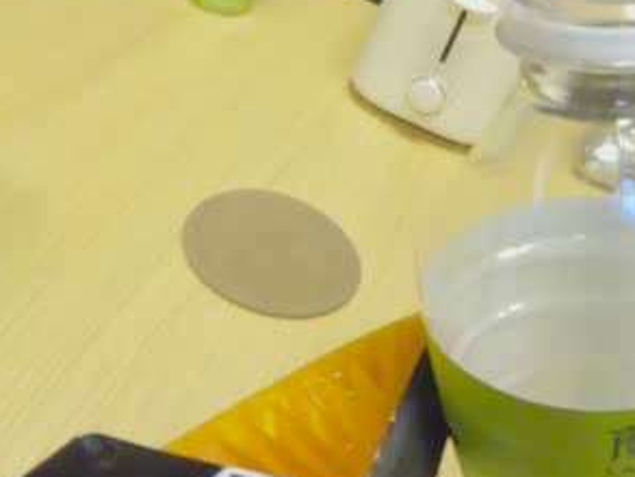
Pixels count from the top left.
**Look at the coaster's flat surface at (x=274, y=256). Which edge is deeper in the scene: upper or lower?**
The upper edge

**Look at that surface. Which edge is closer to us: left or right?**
The left edge

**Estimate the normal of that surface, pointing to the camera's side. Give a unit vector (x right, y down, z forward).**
[0.24, -0.69, -0.68]

